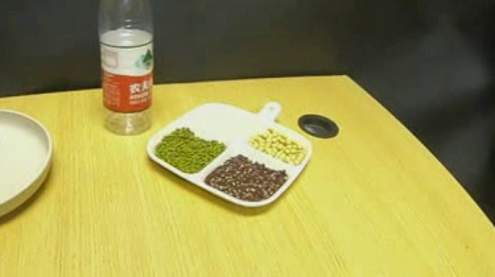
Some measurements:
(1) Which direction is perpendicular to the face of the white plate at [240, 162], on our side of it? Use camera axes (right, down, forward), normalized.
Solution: x=0.13, y=-0.81, z=-0.57
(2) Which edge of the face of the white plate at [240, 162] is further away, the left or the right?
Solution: right
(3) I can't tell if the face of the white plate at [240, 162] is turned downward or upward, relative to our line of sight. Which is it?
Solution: up
